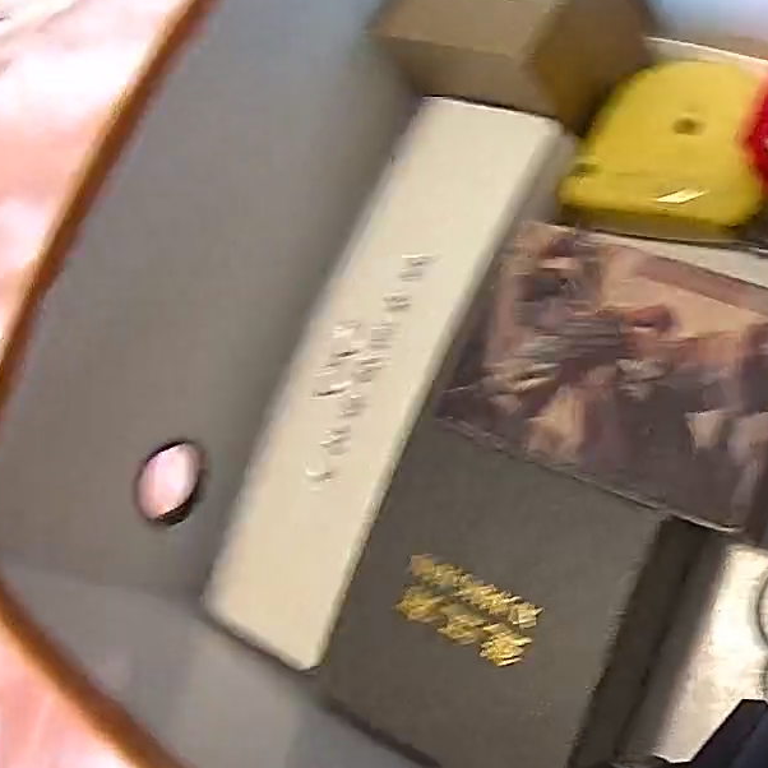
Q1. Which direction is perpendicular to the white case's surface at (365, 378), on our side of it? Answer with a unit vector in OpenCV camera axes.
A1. x=-0.53, y=-0.33, z=-0.78

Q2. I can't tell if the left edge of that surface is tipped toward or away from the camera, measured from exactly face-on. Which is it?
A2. away

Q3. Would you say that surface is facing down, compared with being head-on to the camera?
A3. no

